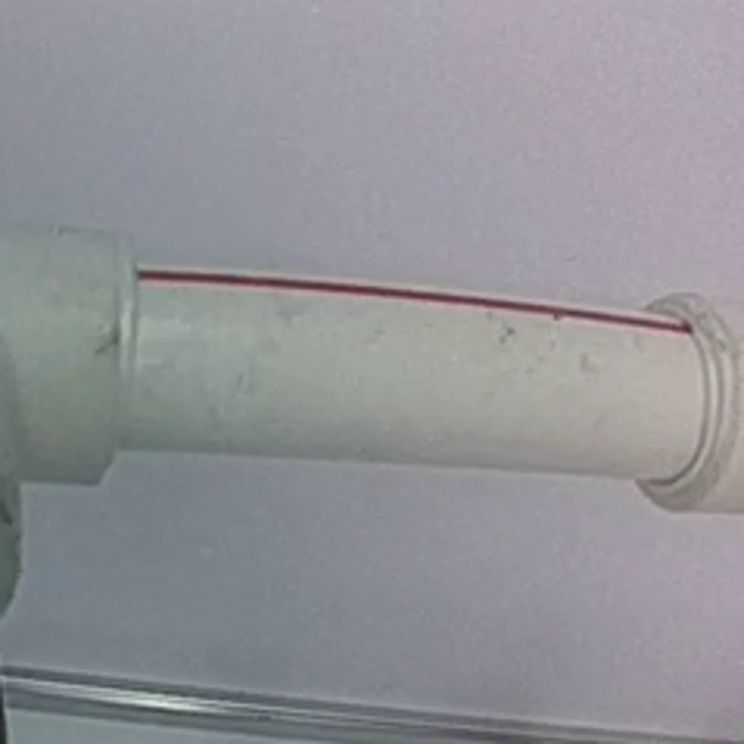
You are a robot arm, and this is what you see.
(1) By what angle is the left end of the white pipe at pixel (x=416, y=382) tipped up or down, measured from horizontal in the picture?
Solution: 6° up.
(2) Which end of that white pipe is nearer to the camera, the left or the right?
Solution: Left.
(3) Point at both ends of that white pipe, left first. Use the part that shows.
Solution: (x=125, y=360) and (x=705, y=417)
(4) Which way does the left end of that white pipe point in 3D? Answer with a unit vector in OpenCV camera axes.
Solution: (-0.94, -0.07, -0.33)
